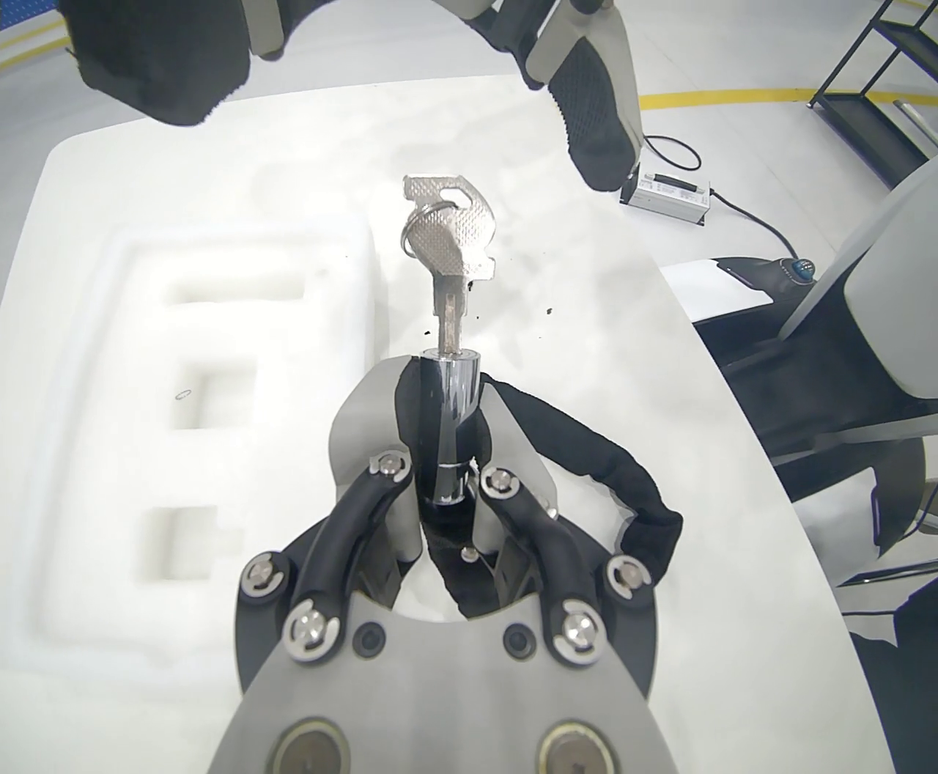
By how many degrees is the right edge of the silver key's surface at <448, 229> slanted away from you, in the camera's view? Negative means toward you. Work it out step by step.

Normal (right, down, forward): (0.08, 0.29, -0.95)
Result: 2

